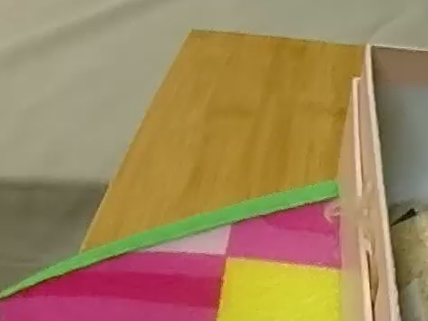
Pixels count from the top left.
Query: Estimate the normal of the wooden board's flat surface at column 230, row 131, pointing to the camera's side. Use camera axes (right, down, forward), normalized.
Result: (0.00, -0.82, -0.57)
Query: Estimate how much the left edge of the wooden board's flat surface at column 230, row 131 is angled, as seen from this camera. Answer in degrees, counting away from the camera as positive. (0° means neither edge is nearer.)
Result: -2
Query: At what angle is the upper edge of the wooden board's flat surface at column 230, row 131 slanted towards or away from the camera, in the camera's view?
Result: 57 degrees away
